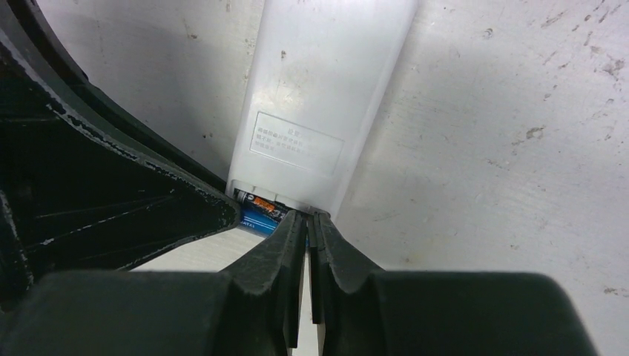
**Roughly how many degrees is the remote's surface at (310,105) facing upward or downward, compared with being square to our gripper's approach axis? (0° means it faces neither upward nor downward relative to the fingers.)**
Upward by 28°

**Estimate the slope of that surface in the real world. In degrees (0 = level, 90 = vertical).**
1°

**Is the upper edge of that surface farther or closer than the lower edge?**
Closer

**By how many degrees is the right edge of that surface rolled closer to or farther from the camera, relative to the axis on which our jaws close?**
Closer to the camera by 12°

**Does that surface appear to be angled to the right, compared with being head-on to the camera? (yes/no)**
No

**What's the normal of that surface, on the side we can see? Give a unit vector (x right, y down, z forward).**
(-0.19, 0.36, -0.91)

